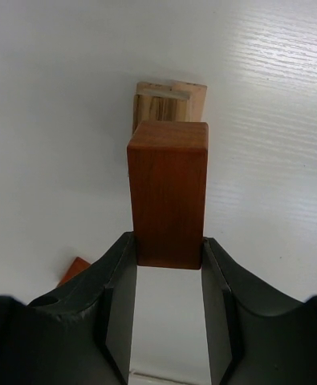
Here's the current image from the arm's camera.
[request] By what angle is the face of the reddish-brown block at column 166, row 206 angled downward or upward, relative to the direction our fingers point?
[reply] 17 degrees up.
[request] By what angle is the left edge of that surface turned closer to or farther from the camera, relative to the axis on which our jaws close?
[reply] 4 degrees farther.
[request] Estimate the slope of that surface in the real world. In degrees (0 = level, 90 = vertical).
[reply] 6 degrees.
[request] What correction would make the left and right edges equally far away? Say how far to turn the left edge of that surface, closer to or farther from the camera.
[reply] Turn it 6 degrees closer to the camera.
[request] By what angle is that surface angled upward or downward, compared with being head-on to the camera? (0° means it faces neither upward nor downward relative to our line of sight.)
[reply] 34 degrees down.
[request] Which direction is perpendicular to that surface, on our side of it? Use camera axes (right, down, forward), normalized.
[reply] [-0.11, 0.52, -0.85]
